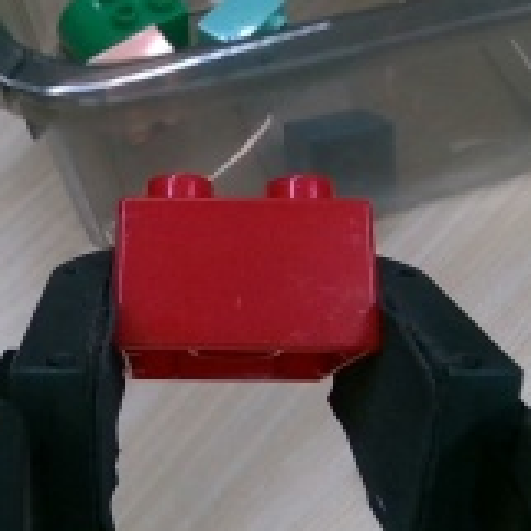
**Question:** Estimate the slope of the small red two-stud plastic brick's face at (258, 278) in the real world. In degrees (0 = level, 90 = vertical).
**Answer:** 10°

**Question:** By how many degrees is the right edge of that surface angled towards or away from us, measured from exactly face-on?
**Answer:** away by 6°

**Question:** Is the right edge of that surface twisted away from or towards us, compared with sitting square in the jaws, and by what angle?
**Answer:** towards by 1°

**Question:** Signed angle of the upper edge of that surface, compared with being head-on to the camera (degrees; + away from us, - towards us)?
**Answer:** 14

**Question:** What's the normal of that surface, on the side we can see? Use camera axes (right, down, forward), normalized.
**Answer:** (0.11, -0.26, -0.96)

